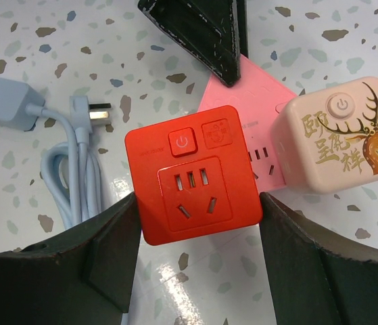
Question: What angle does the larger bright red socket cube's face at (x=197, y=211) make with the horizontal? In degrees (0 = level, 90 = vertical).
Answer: 11 deg

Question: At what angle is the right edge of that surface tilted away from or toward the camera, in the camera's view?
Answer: 6 deg toward

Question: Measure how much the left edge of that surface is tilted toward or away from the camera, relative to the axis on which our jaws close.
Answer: 5 deg away

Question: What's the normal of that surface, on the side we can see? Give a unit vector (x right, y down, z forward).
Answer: x=-0.14, y=-0.12, z=-0.98

